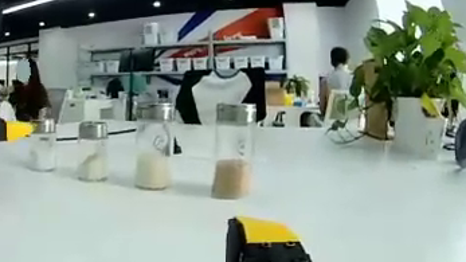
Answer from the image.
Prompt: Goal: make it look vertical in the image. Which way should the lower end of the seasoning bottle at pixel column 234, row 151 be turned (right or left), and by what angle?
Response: turn it right by 1 degree

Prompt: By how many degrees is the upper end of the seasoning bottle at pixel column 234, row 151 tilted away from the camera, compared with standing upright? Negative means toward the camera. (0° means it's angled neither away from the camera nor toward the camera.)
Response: 0

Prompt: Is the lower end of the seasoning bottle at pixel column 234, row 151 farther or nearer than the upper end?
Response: farther

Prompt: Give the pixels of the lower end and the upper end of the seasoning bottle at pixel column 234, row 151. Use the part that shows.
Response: column 231, row 198 and column 234, row 103

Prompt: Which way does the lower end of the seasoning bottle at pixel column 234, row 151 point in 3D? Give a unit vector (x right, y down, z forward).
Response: x=0.02, y=0.99, z=0.13

